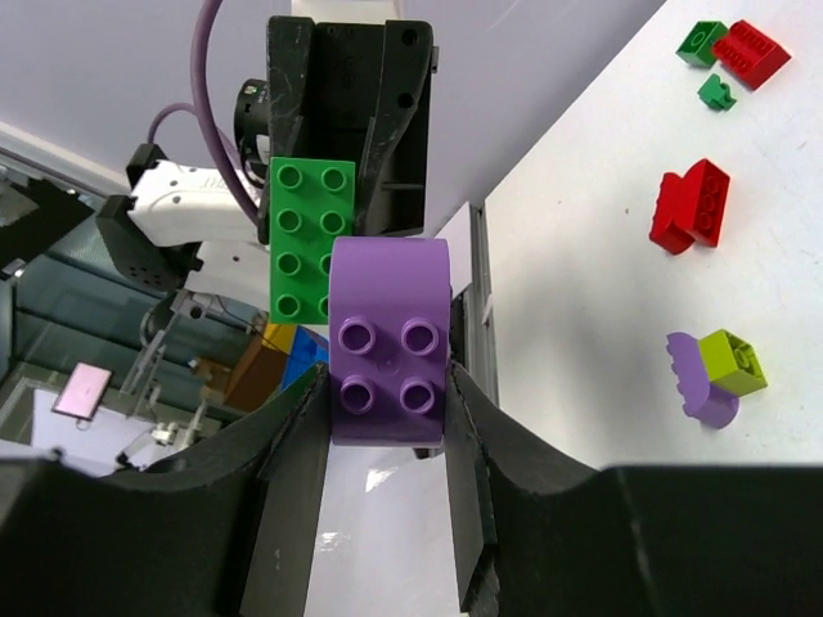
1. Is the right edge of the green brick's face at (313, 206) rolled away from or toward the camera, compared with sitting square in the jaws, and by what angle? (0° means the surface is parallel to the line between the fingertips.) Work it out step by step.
Normal (right, down, forward): x=0.15, y=0.04, z=-0.99
Line between the fingertips: x=1.00, y=0.01, z=0.00
Result: 9° away
